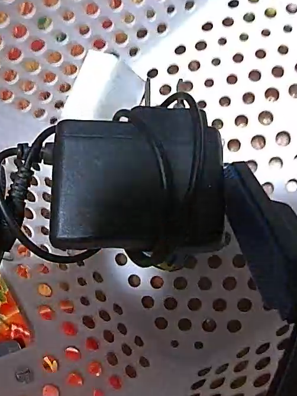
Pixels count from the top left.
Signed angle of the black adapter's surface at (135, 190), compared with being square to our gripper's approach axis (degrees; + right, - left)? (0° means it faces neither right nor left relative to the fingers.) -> -7
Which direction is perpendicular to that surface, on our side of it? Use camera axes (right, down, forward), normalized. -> (0.01, 0.02, -1.00)
